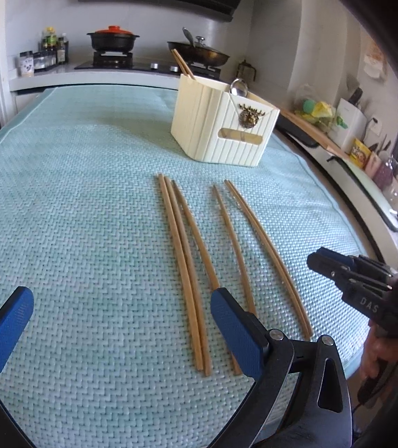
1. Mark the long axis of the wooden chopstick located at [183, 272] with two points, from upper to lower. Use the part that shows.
[159, 174] and [199, 371]
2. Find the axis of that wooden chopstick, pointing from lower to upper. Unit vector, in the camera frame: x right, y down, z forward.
(-0.26, -0.74, 0.62)
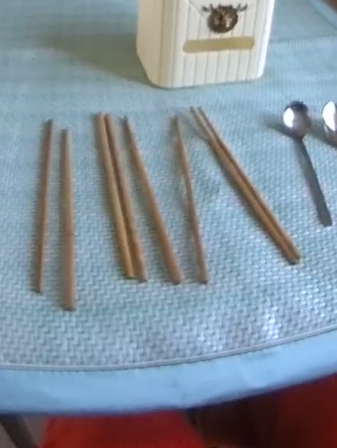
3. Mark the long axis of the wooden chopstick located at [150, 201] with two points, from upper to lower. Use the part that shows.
[124, 117] and [178, 284]
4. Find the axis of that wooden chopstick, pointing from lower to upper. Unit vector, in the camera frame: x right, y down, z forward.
(-0.25, -0.73, 0.64)
